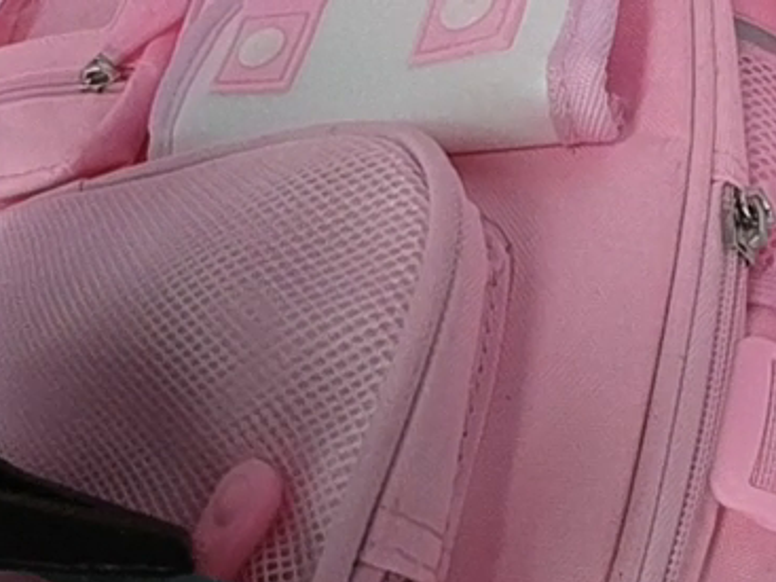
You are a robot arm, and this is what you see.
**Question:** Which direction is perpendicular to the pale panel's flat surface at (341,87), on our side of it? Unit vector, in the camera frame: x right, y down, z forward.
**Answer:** (-0.47, -0.34, -0.81)

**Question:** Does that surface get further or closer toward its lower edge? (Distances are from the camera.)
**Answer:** closer

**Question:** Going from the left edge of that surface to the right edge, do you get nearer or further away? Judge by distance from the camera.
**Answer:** nearer

